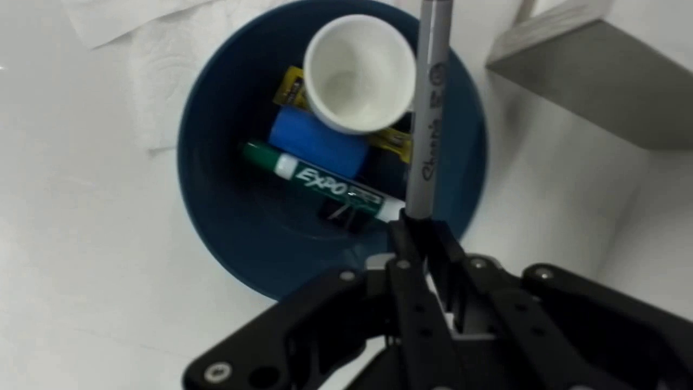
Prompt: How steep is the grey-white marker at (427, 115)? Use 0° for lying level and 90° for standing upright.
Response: 10°

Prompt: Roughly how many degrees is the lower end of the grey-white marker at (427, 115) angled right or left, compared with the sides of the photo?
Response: 5° left

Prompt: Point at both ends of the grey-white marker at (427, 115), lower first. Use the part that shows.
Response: (419, 219) and (437, 0)

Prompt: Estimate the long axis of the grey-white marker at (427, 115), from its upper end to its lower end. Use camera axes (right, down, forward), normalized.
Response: (-0.02, 0.95, 0.31)

